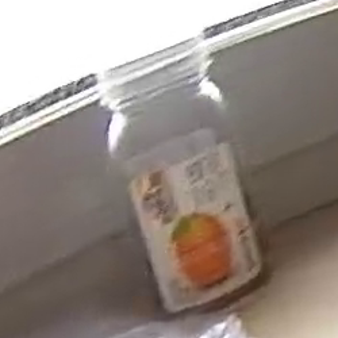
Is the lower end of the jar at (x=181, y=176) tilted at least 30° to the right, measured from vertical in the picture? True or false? false
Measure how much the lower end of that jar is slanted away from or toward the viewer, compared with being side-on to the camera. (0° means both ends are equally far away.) toward the viewer by 2°
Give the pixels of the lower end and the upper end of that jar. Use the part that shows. (x=220, y=302) and (x=150, y=49)
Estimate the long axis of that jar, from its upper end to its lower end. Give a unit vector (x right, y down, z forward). [0.32, 0.94, -0.05]
